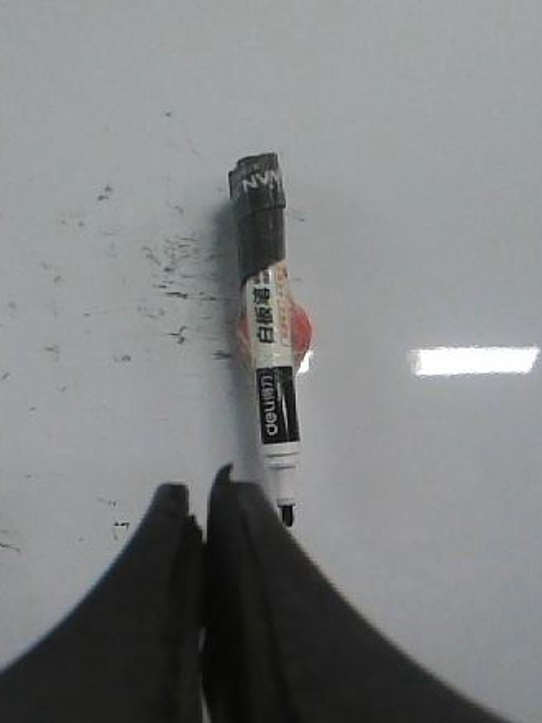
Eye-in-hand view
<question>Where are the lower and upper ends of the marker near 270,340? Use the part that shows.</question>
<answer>289,525 and 252,155</answer>
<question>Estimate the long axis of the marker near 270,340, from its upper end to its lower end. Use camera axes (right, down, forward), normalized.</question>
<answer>(0.10, 0.99, -0.05)</answer>
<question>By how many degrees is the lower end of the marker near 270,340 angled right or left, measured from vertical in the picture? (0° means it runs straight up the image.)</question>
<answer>right by 6°</answer>
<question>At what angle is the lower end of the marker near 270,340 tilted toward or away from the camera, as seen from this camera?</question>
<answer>toward the camera by 4°</answer>
